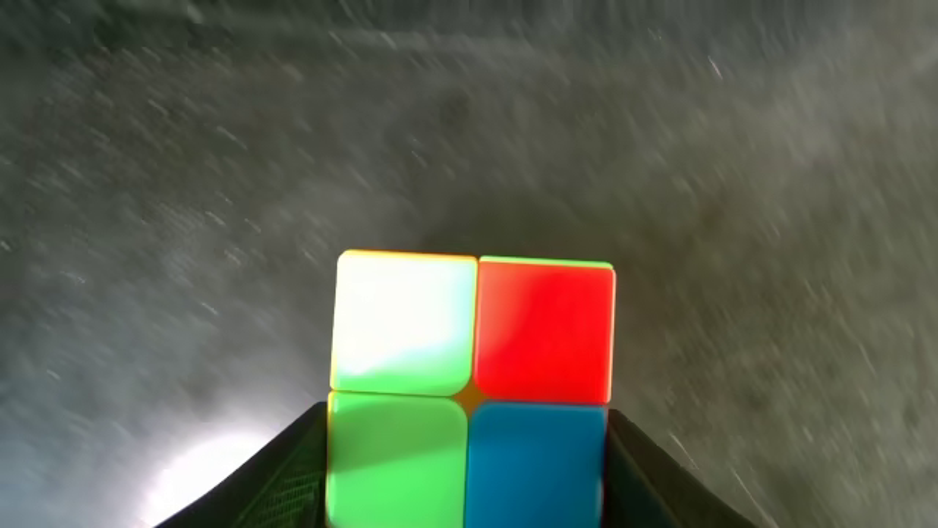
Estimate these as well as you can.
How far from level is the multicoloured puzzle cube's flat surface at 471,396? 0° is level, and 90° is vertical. 9°
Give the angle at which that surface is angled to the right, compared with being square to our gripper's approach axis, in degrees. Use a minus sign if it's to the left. -1
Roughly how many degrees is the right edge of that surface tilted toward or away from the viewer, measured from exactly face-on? 1° toward
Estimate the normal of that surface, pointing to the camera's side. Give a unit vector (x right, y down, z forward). [-0.02, -0.09, -1.00]
